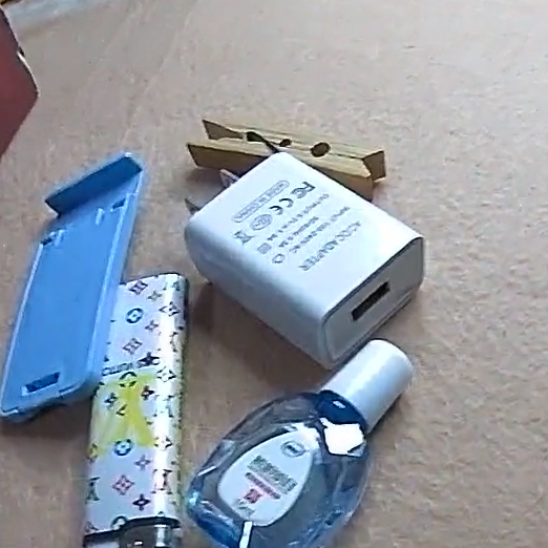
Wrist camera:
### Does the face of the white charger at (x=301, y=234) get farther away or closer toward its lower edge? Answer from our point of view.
closer

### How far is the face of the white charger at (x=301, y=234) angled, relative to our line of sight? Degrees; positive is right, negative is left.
-11

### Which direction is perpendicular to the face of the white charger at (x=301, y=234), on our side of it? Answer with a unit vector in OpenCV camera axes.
[-0.19, -0.59, -0.78]

